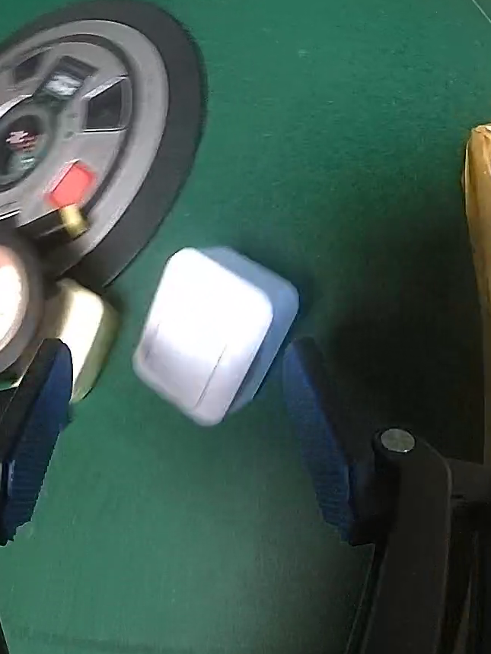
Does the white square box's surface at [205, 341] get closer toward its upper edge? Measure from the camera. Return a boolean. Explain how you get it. Normal (right, down, forward): x=-0.40, y=0.20, z=-0.89
Result: true
